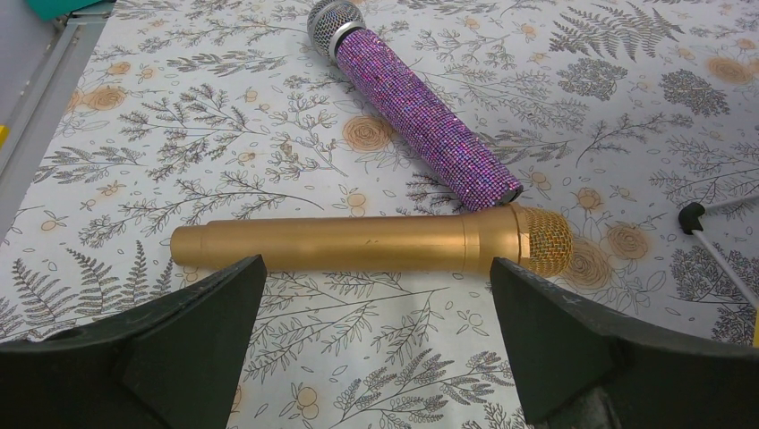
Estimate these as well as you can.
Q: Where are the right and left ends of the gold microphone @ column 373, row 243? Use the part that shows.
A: column 572, row 238 and column 170, row 248
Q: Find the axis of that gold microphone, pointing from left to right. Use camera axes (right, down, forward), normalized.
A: [1.00, -0.03, -0.06]
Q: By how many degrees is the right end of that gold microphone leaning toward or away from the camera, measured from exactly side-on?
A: Toward by 6 degrees.
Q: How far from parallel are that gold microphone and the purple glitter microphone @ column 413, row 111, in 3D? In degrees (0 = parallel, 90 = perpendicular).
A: 56 degrees.
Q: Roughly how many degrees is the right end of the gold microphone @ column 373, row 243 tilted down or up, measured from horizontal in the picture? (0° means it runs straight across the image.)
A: Up by 1 degree.
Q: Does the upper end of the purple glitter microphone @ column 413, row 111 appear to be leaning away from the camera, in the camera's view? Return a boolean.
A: True
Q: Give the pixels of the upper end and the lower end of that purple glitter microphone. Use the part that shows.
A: column 314, row 6 and column 504, row 207
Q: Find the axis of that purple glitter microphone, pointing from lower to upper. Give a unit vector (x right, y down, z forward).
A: [-0.56, -0.73, 0.39]
